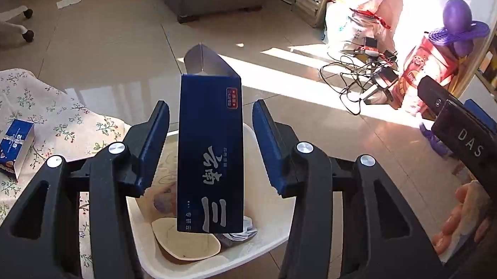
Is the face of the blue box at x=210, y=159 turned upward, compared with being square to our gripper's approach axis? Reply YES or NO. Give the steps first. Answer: Normal (right, down, forward): x=0.22, y=-0.08, z=-0.97
Fingers: x=-0.16, y=-0.61, z=0.77
Result: YES
